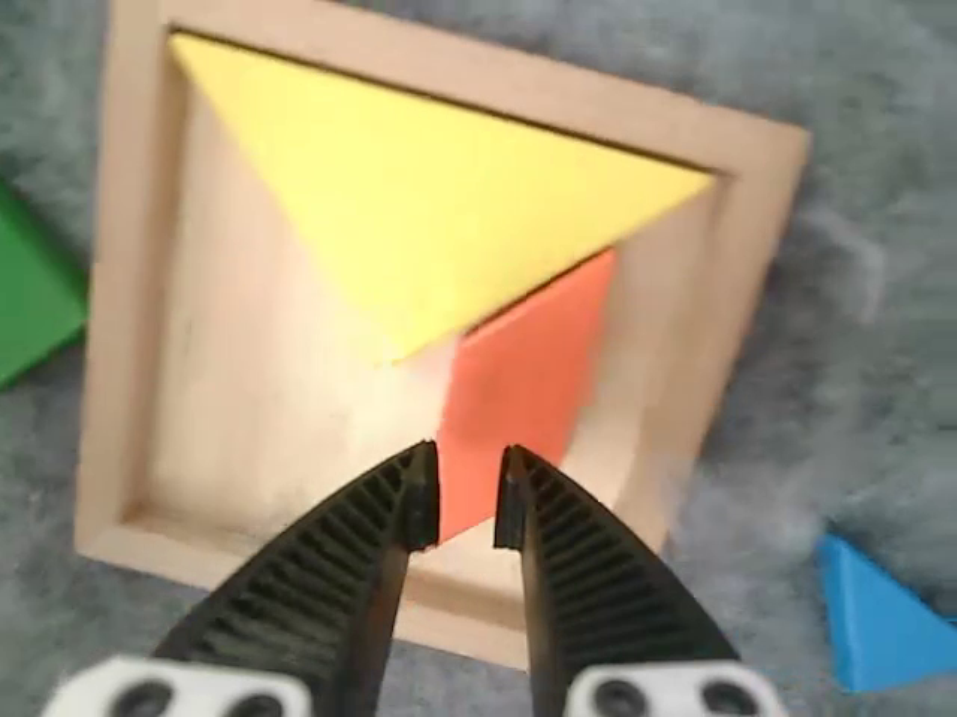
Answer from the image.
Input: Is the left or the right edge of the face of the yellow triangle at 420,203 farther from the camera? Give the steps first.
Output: Normal (right, down, forward): x=-0.08, y=0.26, z=-0.96
Result: the left edge
